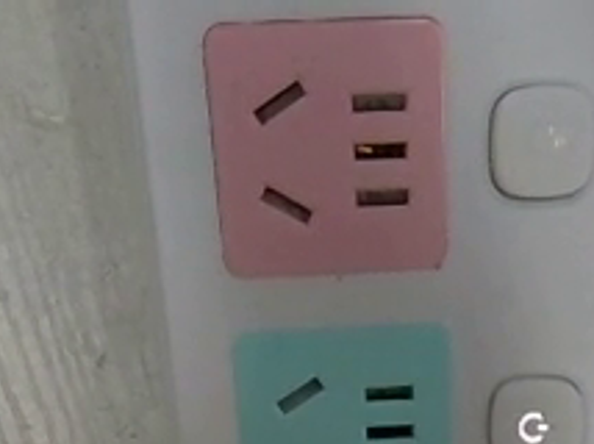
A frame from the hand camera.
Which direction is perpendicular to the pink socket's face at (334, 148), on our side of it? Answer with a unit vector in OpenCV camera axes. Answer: (-0.02, 0.07, -1.00)
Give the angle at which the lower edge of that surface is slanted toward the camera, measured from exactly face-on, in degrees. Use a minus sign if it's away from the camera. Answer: -1
